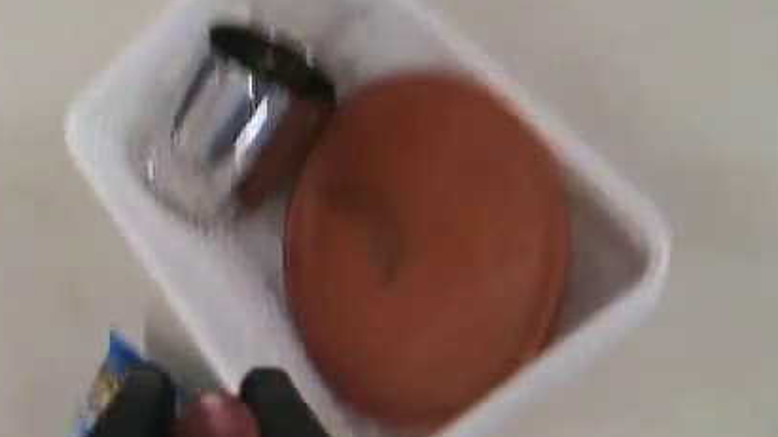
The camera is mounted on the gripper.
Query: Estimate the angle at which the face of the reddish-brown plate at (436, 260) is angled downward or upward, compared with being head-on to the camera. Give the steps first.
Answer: Normal (right, down, forward): x=-0.56, y=-0.12, z=-0.82
Result: 6° upward
